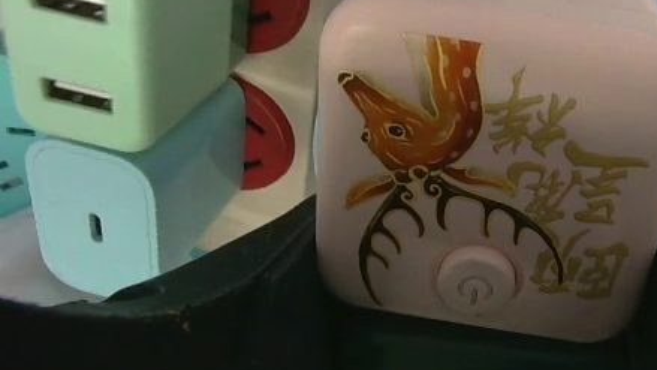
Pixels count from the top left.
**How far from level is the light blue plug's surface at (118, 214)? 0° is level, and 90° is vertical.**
3 degrees.

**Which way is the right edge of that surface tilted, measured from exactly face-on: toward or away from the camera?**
Toward the camera.

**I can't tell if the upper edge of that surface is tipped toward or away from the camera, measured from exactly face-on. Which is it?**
Toward the camera.

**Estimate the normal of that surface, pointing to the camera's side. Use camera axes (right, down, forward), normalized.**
(-0.30, 0.57, -0.76)

